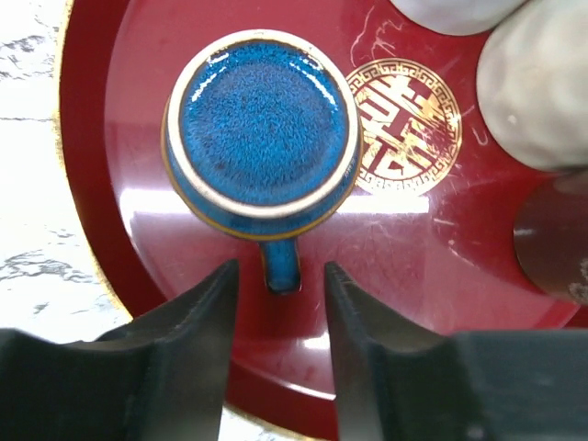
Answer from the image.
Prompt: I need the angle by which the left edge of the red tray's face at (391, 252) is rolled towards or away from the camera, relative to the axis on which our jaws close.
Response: Towards by 6 degrees.

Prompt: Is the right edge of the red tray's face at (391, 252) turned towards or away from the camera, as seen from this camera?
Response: Away.

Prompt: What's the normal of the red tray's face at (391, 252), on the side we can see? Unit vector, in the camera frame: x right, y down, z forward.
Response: x=0.10, y=-0.01, z=-0.99

